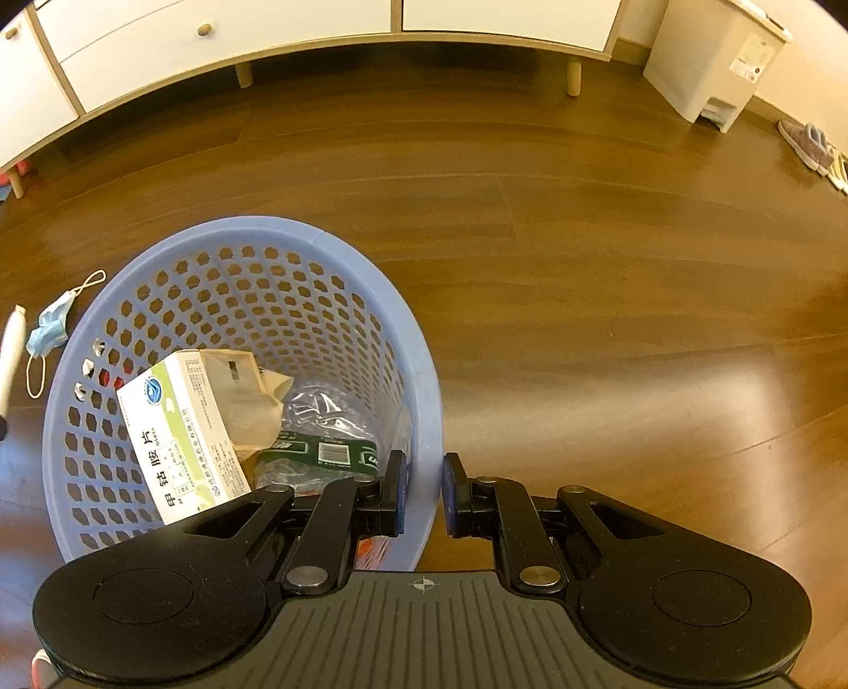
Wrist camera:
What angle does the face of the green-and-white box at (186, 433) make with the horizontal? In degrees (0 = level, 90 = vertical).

21 deg.

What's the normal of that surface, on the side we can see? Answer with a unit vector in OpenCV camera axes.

(0.18, -0.08, -0.98)

